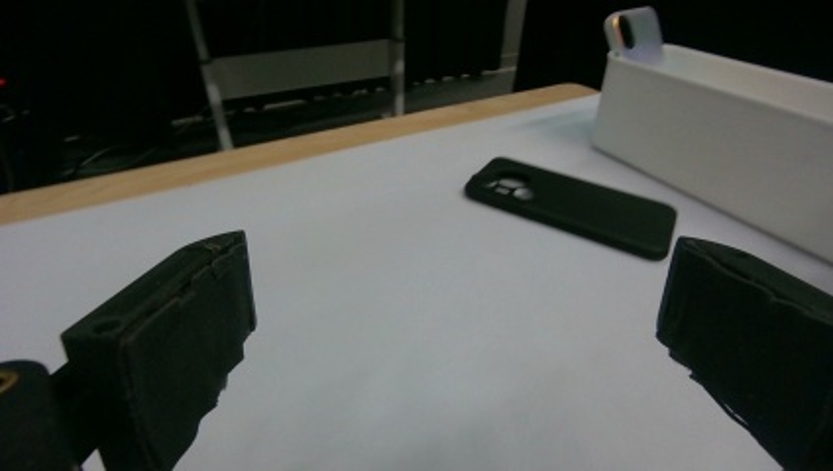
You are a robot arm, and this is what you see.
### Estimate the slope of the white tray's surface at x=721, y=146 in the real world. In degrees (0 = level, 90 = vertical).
87 deg

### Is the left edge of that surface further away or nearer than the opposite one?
Further away

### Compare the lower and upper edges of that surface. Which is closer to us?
Upper

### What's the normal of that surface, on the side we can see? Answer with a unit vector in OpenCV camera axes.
[-0.85, 0.35, -0.40]

